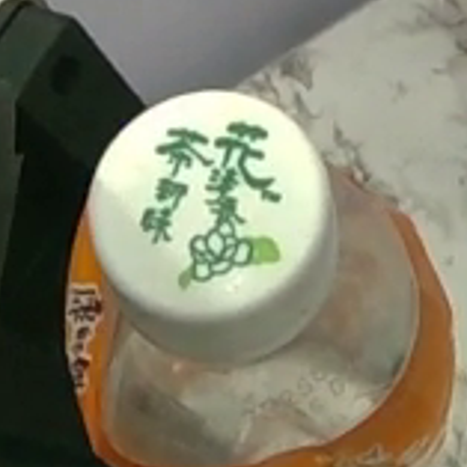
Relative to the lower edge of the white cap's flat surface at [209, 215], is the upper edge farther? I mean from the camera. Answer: yes
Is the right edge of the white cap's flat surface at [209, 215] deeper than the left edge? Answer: no
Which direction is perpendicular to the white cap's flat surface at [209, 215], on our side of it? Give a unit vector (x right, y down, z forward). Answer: (-0.15, -0.23, -0.96)
